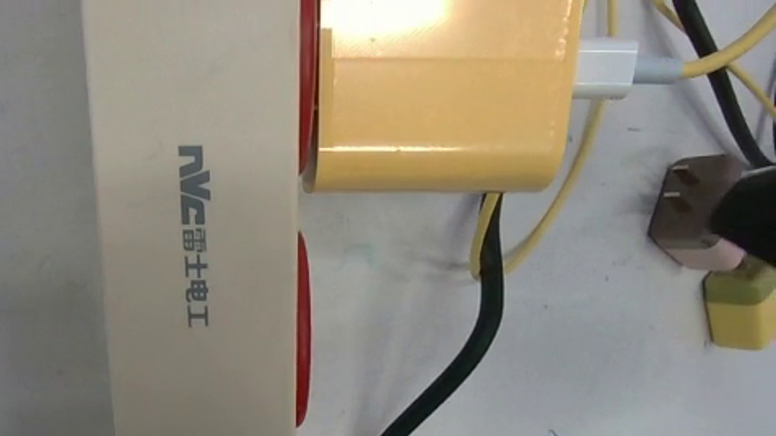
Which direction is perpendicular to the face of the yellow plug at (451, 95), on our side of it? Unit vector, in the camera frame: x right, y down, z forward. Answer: (0.29, 0.10, -0.95)
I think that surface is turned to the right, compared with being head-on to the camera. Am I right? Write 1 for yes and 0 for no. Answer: 1
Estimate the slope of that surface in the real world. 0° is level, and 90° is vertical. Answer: 27 degrees
